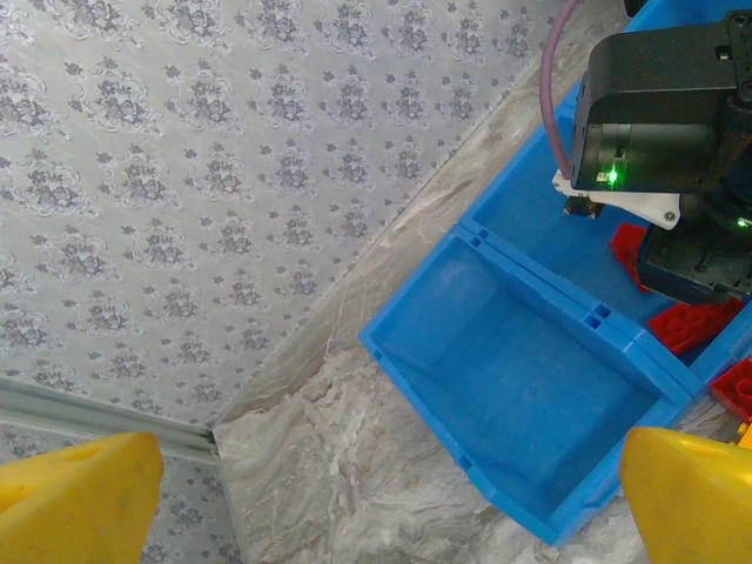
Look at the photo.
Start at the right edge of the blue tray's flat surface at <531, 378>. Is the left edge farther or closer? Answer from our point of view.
farther
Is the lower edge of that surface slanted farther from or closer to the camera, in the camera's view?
closer to the camera
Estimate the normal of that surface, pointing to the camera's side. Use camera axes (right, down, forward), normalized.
(-0.57, -0.42, -0.71)
